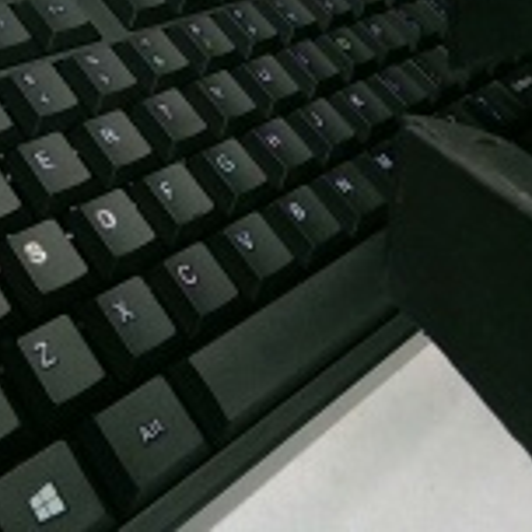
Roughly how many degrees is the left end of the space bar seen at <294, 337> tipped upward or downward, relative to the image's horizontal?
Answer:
Downward by 37 degrees
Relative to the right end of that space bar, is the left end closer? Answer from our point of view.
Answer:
Yes
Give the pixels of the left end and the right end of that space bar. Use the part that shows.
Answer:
<192, 413> and <397, 260>
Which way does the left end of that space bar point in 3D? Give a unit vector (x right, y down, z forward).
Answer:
[-0.62, 0.40, -0.67]
